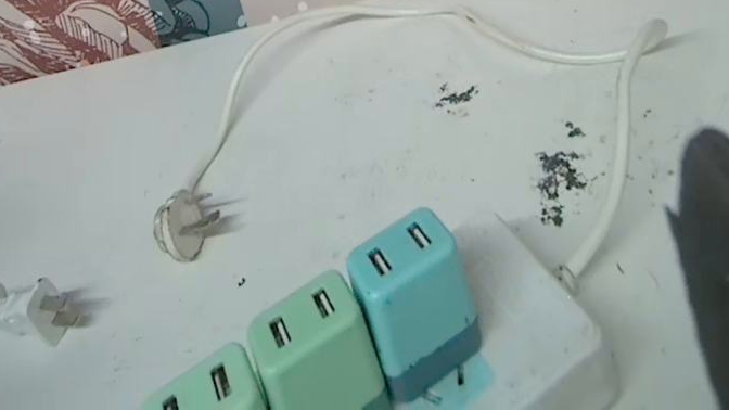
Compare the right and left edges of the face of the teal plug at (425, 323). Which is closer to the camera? Left
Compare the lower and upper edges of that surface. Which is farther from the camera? Lower
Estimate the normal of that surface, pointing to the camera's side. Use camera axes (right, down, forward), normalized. (0.42, 0.51, -0.75)
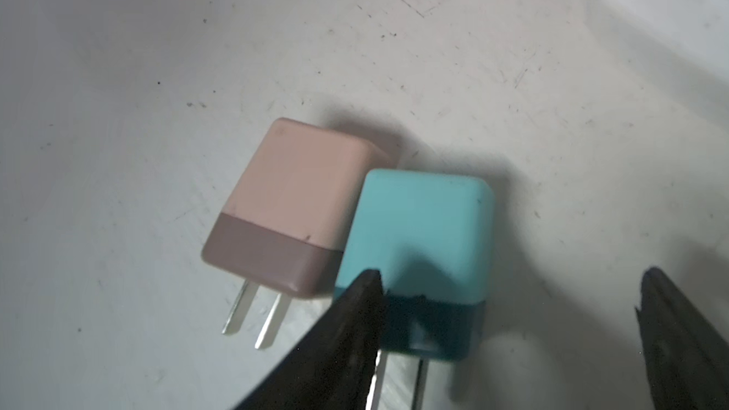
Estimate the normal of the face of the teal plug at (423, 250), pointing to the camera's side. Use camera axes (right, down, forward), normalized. (-0.42, -0.18, -0.89)
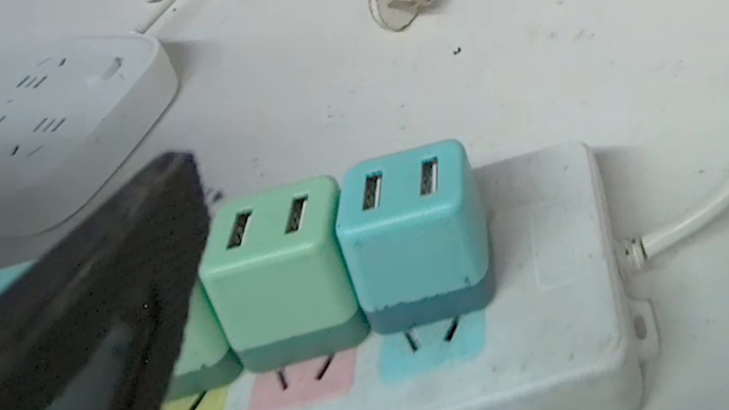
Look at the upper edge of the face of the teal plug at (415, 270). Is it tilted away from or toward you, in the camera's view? Toward
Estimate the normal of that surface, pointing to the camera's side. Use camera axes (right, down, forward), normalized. (-0.07, 0.77, -0.63)
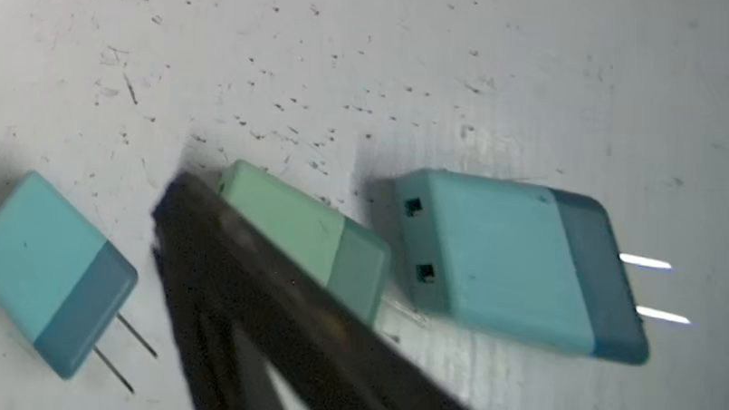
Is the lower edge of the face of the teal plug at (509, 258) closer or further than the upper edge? Closer
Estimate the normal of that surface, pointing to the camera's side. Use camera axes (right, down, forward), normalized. (0.32, -0.16, -0.93)
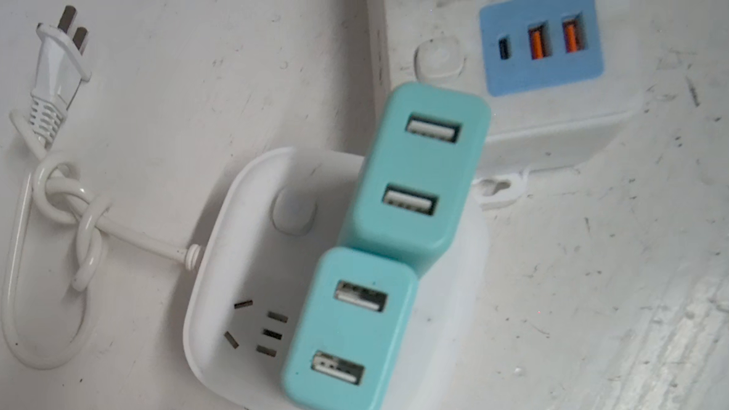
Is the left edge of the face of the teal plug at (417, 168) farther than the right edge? No
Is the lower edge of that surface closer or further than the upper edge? Closer
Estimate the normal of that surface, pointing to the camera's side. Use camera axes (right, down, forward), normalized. (0.15, -0.41, -0.90)
